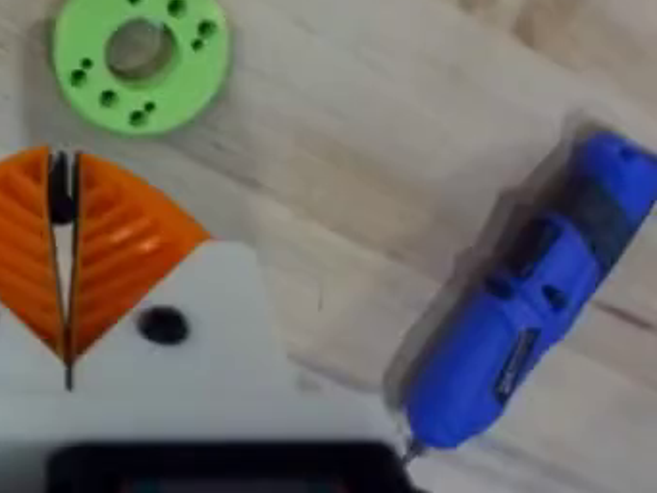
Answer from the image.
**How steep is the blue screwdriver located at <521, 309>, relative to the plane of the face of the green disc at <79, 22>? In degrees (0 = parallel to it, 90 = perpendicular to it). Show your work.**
Ends: lower <404, 456>; upper <648, 149>
Axis, upper to lower (right, down, forward): [-0.53, 0.82, 0.21]
Other normal: [0.33, 0.49, -0.81]
Result: 3 degrees.

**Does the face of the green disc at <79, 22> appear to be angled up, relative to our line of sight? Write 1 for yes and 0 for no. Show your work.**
Normal (right, down, forward): [0.33, 0.49, -0.81]
Result: 0

